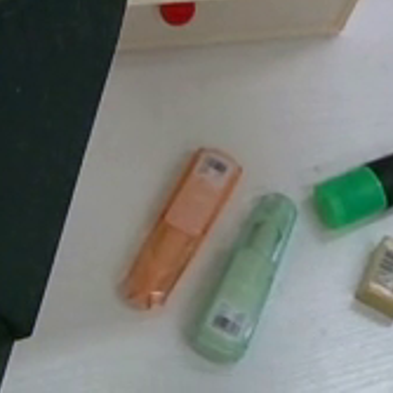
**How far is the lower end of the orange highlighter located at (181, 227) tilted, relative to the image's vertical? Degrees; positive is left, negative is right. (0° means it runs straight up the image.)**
30

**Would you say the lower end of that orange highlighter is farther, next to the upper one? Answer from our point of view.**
No.

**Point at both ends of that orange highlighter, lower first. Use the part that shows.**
(135, 307) and (224, 152)

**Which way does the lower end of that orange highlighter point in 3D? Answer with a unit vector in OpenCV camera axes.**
[-0.44, 0.77, -0.47]

